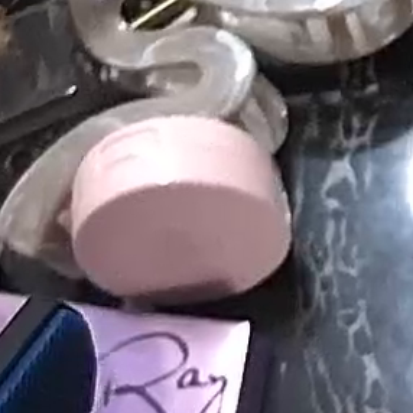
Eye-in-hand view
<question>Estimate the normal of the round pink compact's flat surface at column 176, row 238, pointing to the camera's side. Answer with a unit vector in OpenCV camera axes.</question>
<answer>(0.08, 0.78, -0.62)</answer>
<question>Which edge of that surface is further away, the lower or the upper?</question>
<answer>Lower.</answer>
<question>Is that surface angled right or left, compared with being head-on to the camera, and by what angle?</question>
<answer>6 deg right.</answer>
